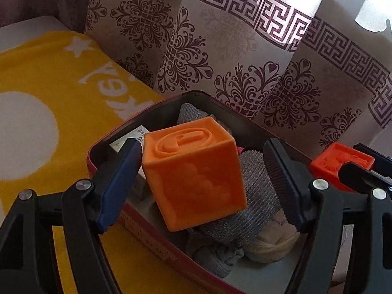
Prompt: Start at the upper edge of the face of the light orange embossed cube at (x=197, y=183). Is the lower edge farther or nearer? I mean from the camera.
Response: farther

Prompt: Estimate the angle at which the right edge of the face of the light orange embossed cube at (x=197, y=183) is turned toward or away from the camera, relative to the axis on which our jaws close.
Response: 9 degrees away

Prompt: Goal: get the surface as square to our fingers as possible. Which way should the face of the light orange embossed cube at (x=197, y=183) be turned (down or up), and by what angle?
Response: turn it 12 degrees down

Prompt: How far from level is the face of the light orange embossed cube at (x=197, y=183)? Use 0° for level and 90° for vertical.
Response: 59 degrees

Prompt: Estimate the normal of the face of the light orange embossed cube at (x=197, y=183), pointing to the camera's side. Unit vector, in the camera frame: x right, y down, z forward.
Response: x=0.13, y=0.34, z=-0.93

